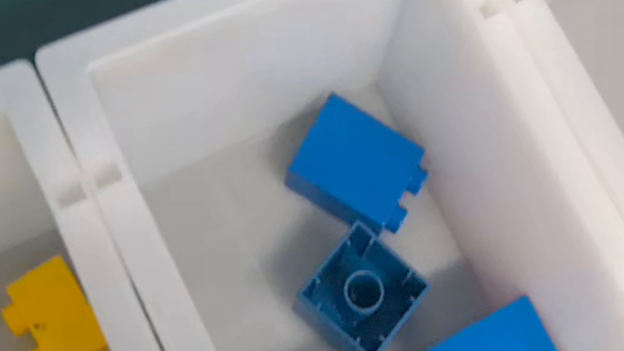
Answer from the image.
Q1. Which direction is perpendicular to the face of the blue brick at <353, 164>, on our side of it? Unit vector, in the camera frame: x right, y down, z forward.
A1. [0.10, -0.35, -0.93]

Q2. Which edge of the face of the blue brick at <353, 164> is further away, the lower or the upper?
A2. Upper

